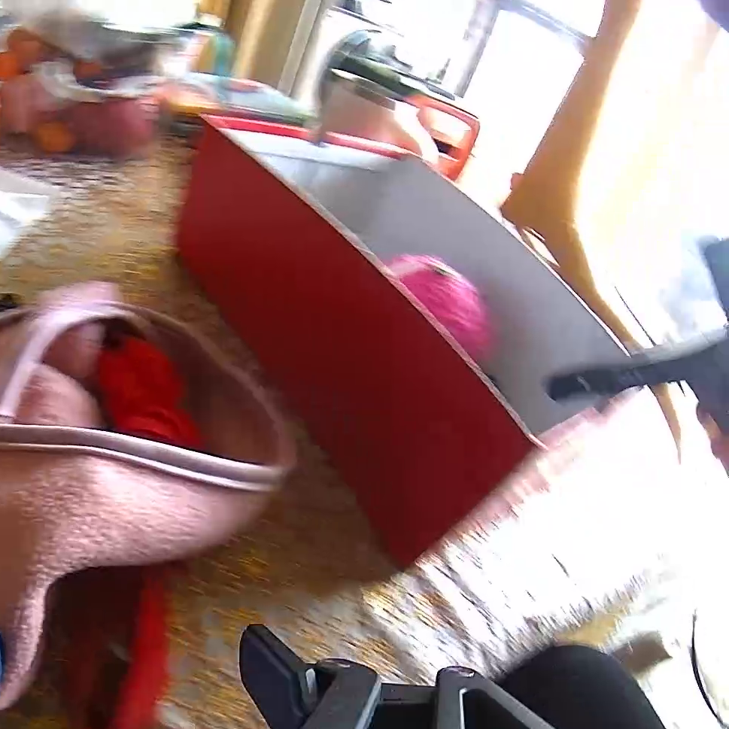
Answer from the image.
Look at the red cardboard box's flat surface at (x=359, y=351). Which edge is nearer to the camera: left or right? Right.
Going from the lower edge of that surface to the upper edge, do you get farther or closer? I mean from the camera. Closer.
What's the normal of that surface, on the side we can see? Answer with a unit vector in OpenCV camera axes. (-0.68, 0.16, -0.72)
